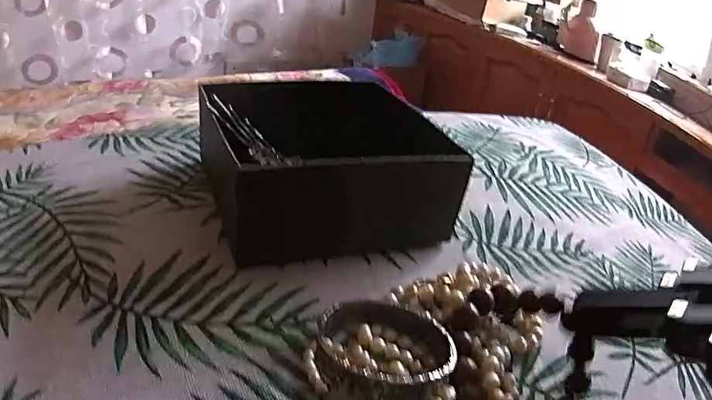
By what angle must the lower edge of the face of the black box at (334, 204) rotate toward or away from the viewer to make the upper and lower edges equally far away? Turn it 35 deg toward the viewer.
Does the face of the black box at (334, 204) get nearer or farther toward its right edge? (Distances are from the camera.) Farther.
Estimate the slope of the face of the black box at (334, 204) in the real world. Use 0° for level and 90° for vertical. 89 deg.
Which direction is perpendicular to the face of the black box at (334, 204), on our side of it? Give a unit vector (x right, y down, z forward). [0.39, 0.53, -0.75]
